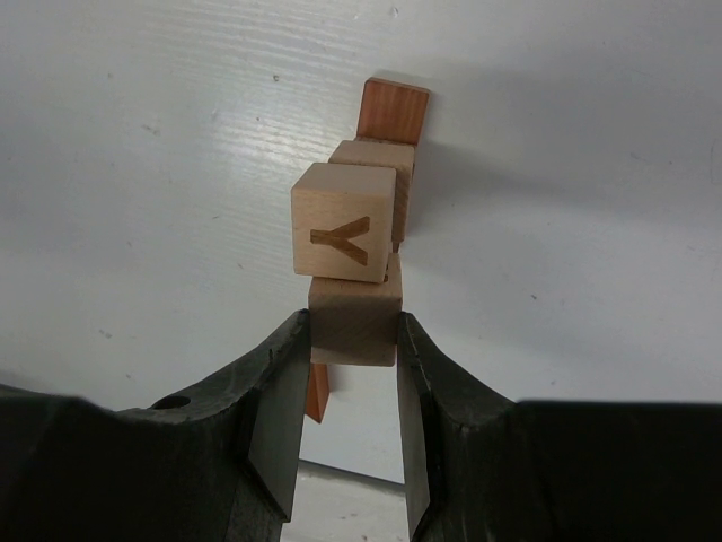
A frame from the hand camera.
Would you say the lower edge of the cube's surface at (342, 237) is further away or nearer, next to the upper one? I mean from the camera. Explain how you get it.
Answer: Normal (right, down, forward): x=-0.11, y=0.47, z=-0.88
Result: further away
